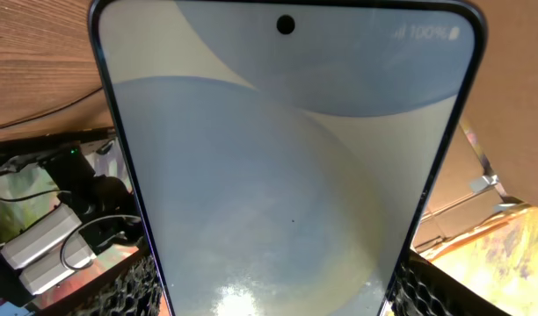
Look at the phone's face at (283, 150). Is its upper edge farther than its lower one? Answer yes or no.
No

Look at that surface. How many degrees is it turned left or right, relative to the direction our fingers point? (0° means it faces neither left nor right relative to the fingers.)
Left by 2 deg

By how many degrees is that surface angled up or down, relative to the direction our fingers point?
Down by 2 deg

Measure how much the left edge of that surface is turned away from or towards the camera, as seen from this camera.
Away by 2 deg

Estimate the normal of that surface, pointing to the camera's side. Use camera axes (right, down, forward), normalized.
x=-0.08, y=0.47, z=-0.88

